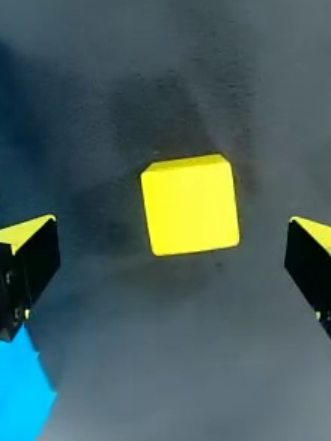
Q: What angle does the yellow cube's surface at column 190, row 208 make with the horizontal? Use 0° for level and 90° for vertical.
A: 1°
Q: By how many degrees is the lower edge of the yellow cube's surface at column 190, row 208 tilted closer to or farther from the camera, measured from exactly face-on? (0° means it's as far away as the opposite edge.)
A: farther by 14°
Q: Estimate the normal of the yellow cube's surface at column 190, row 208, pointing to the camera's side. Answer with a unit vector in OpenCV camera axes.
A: x=-0.04, y=0.28, z=-0.96
